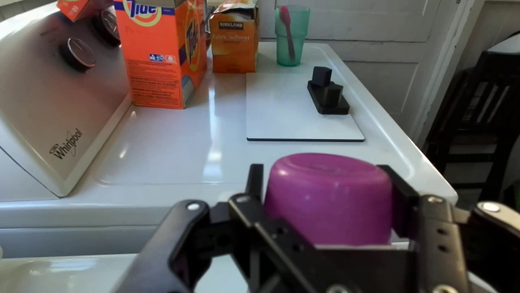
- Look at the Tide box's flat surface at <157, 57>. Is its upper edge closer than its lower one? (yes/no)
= yes
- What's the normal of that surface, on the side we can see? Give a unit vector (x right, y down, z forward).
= (-0.07, 0.58, -0.81)
